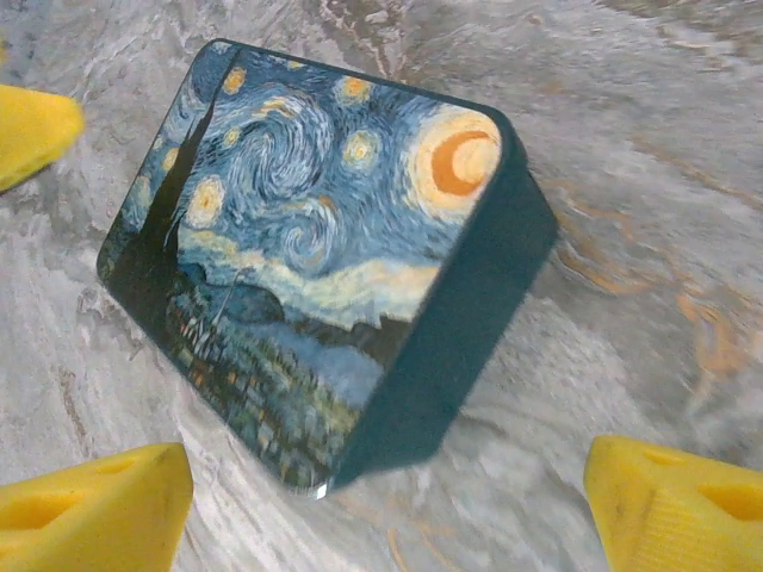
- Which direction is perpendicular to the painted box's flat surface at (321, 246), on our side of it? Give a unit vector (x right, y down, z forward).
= (-0.52, -0.21, -0.83)
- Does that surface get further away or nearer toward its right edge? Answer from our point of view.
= nearer
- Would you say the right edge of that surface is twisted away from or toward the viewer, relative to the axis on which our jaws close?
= toward the viewer
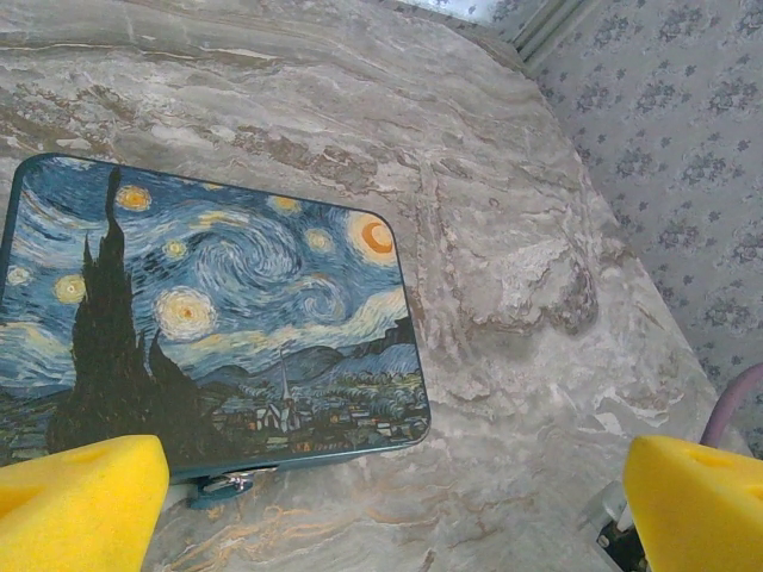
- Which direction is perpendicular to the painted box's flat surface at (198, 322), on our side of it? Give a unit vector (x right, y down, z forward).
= (0.52, -0.41, -0.75)
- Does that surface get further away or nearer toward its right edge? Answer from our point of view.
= further away
